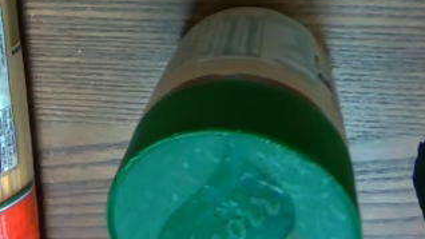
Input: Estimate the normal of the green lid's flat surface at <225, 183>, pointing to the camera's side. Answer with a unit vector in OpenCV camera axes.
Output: [-0.14, 0.53, -0.83]
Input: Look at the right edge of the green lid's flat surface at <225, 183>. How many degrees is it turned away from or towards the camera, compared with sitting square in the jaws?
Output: 8 deg towards.
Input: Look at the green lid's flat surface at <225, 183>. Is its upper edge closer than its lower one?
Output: Yes.
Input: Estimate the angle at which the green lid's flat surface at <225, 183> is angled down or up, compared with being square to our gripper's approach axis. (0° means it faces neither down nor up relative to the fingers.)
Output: 8 deg up.
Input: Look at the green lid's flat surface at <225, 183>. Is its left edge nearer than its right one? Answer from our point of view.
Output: No.
